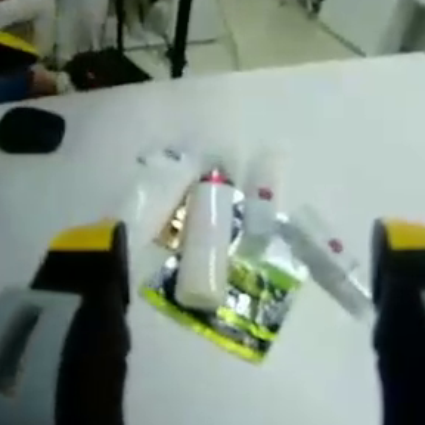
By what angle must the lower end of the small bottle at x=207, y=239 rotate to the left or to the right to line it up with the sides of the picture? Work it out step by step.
Ends: lower x=201, y=310; upper x=215, y=168
Result: Turn it 6° right.
